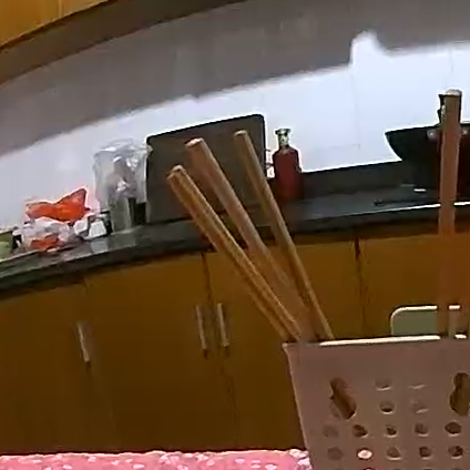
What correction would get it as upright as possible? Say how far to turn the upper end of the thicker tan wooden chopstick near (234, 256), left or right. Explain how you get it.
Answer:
Ends: upper (170, 169); lower (300, 343)
Axis, lower to upper (right, down, forward): x=-0.60, y=-0.79, z=-0.12
Up: x=-0.14, y=-0.99, z=-0.07
Result: Turn it right by 29°.
